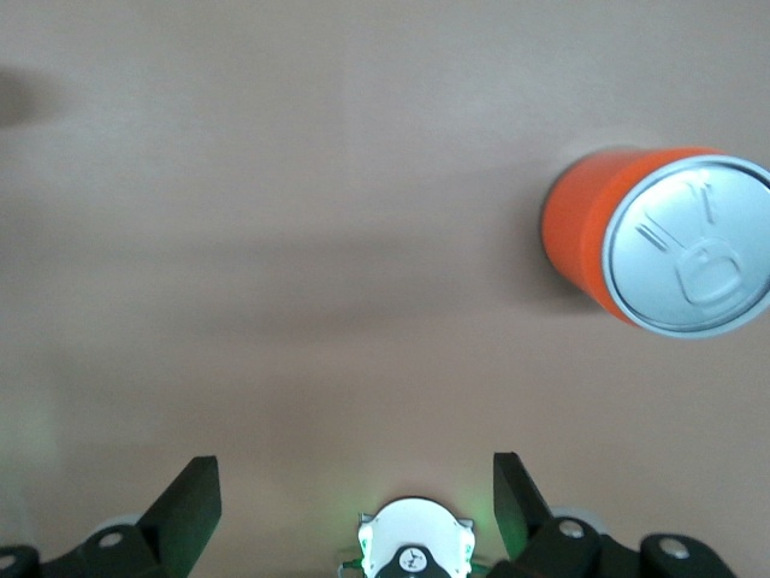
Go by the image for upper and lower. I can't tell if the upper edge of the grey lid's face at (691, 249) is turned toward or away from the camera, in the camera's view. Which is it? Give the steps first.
Normal (right, down, forward): (-0.09, 0.26, -0.96)
Result: Toward

